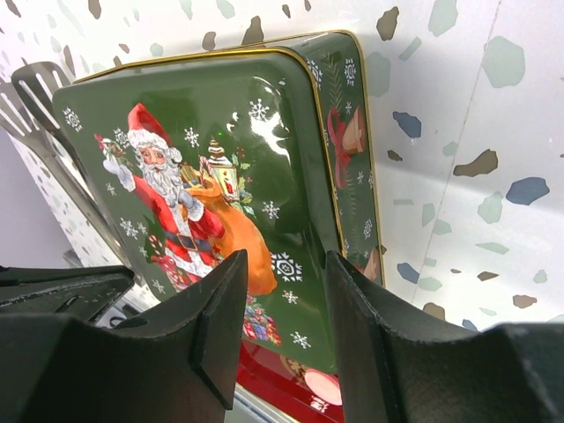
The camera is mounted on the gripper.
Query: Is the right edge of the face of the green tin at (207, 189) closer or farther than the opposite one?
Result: Closer
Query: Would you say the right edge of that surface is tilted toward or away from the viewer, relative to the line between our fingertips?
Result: Toward
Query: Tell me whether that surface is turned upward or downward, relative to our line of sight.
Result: Down
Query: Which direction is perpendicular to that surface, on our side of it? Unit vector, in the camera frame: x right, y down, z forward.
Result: x=-0.52, y=0.51, z=-0.68
